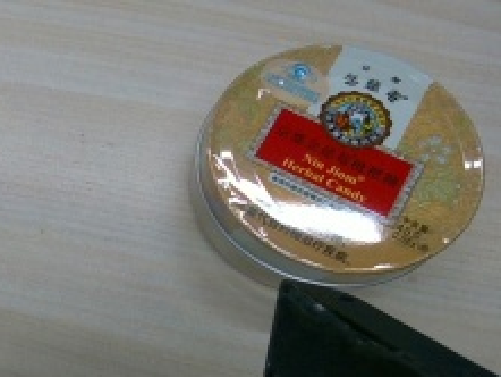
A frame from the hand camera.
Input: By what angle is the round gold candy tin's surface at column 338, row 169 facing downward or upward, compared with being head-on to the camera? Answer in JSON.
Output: {"direction": "up", "degrees": 30}
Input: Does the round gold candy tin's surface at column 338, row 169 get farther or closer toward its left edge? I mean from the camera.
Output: Closer
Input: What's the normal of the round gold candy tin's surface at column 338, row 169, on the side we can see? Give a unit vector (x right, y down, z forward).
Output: [0.28, -0.43, -0.86]
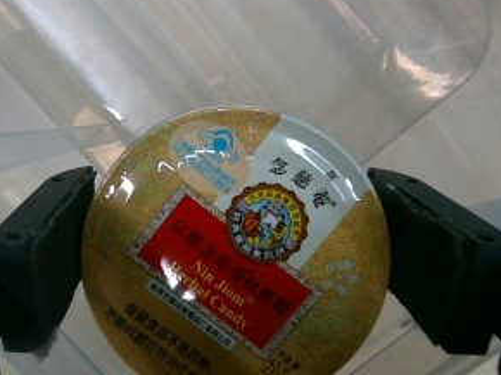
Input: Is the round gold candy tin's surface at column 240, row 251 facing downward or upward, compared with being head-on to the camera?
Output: Down
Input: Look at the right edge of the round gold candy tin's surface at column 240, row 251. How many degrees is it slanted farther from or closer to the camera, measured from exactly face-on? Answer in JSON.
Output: {"direction": "farther", "degrees": 6}
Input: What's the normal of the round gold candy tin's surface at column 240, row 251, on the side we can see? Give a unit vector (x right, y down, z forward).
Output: [0.12, 0.13, -0.98]
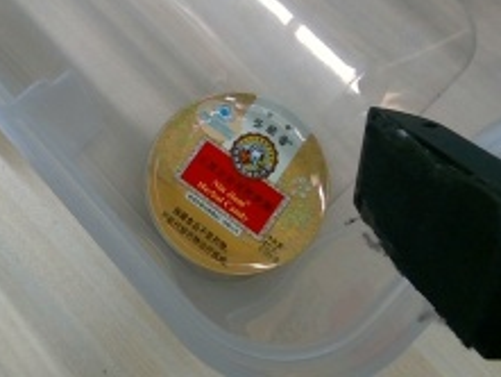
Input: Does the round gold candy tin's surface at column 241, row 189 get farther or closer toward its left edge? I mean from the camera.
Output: Closer
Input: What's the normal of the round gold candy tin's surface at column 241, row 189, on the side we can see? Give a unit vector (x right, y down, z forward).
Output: [0.19, -0.05, -0.98]
